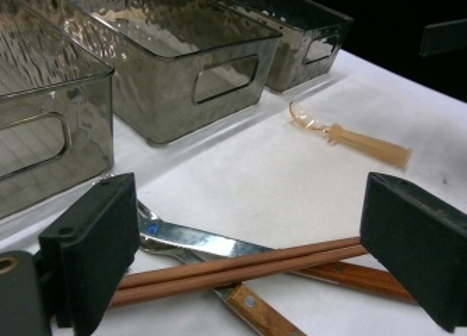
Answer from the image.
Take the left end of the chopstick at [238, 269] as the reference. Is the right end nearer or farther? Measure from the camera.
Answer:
Farther.
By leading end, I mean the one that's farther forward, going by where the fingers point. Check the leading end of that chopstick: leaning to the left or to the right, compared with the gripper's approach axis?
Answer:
Right.
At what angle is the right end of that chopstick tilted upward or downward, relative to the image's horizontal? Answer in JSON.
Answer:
{"direction": "up", "degrees": 11}
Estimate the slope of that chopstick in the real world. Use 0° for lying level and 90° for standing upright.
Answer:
5 deg.
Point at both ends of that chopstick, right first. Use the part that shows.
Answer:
[364, 244] and [110, 293]
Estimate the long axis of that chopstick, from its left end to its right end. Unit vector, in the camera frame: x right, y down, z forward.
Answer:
[0.95, -0.09, 0.30]
